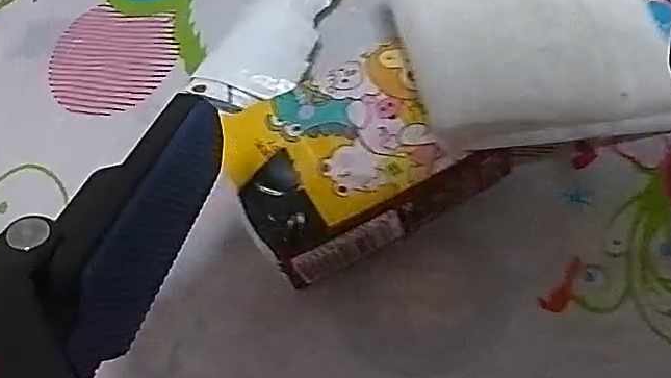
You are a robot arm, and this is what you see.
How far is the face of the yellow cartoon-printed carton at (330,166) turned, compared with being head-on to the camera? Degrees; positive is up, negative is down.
23
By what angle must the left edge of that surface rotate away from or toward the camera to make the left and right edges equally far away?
turn it 8° toward the camera
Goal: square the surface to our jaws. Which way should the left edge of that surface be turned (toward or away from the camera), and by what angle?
turn it 2° away from the camera
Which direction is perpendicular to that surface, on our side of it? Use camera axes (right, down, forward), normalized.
x=-0.12, y=-0.35, z=-0.93
